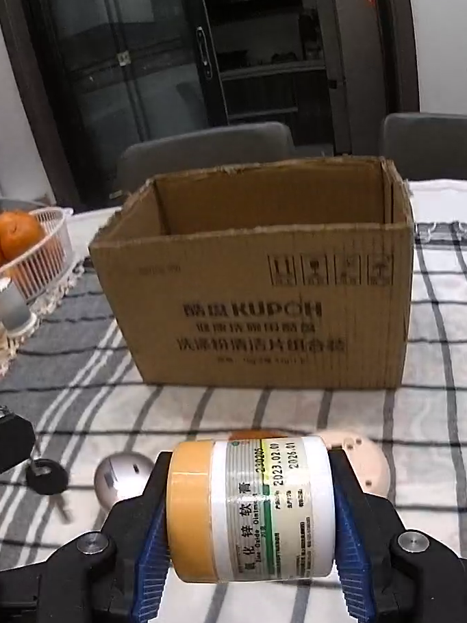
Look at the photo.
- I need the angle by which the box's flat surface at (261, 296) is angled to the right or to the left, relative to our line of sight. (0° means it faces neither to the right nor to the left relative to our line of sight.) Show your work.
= Normal (right, down, forward): (-0.21, 0.63, -0.75)
Result: To the left by 12°.
